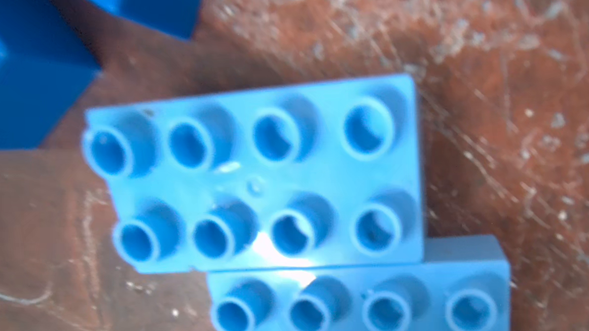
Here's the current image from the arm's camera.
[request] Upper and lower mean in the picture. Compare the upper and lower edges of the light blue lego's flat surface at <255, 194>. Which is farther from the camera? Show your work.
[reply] Normal (right, down, forward): (-0.41, 0.08, -0.91)
Result: lower
